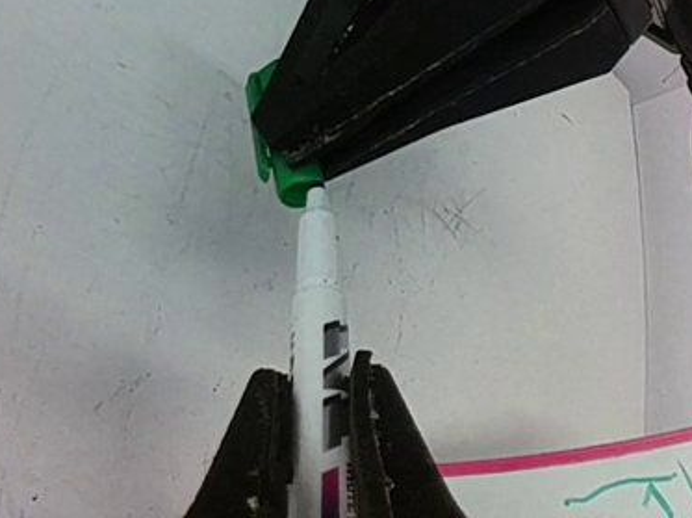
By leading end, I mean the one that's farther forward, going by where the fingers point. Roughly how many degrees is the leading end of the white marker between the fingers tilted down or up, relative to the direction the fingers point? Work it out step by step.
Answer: Ends: upper column 317, row 188; lower column 321, row 517
Axis, lower to upper (right, down, forward): [-0.04, -0.71, 0.70]
Fingers: [-0.04, -0.68, 0.73]
Result: 2 degrees up
